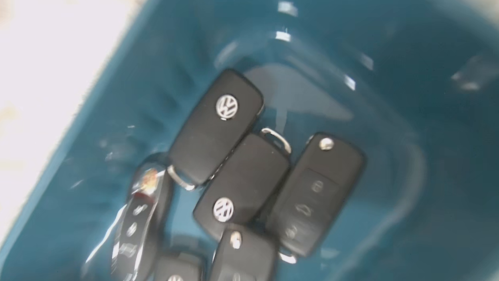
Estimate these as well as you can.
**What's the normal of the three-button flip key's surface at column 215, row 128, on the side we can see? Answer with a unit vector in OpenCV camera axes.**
[-0.09, -0.12, -0.99]

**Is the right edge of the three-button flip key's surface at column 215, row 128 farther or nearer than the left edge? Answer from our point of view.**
Nearer

